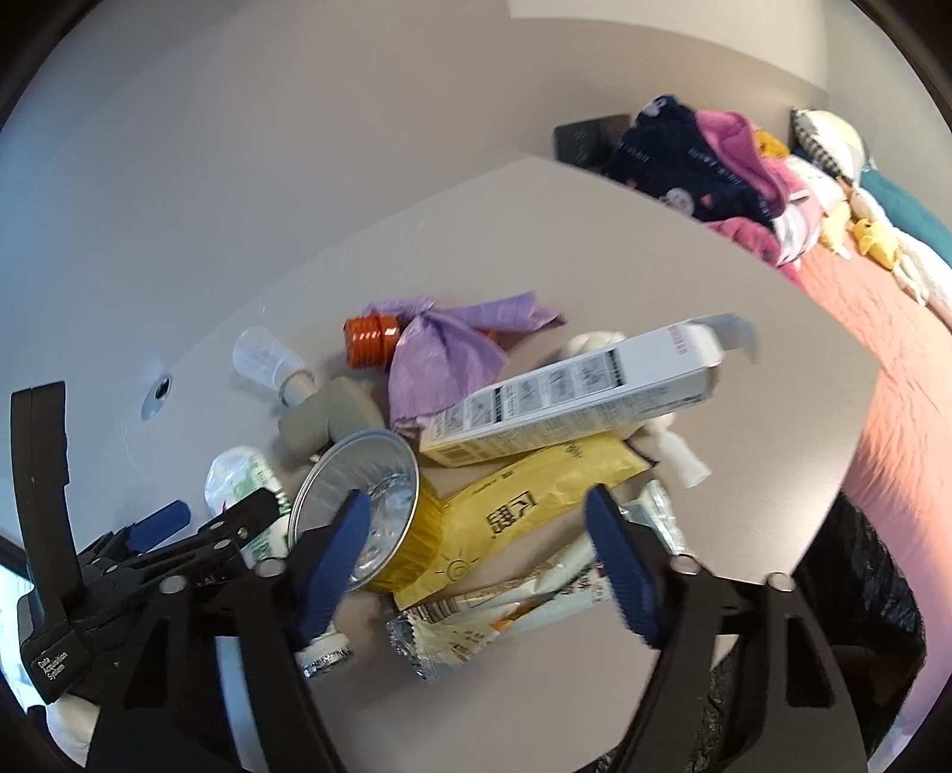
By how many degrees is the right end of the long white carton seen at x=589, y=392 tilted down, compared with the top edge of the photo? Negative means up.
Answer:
-19
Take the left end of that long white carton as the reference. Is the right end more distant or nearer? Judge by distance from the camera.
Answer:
nearer
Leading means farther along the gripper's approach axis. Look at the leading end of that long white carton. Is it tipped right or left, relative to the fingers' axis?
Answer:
left
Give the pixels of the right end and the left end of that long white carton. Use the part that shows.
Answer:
x=755, y=333 and x=419, y=448
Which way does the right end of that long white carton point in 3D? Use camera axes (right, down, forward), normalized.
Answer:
[0.85, -0.33, -0.41]
